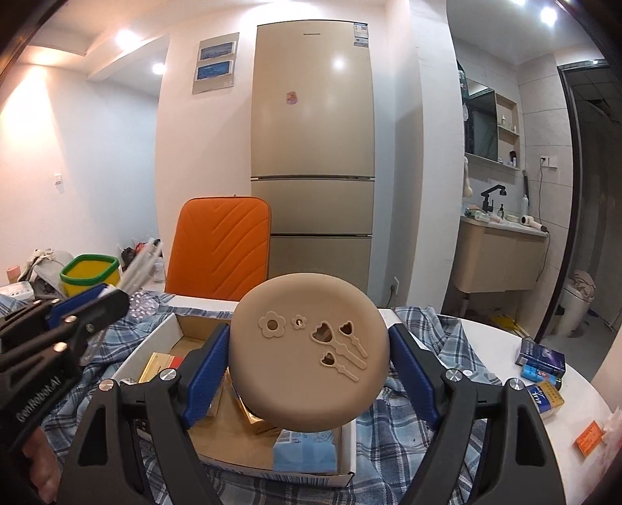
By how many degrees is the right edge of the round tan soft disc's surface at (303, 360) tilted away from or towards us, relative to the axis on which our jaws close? Away from us by 1°.
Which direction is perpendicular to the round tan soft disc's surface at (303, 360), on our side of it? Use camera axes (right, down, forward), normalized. (0.02, -0.53, -0.85)
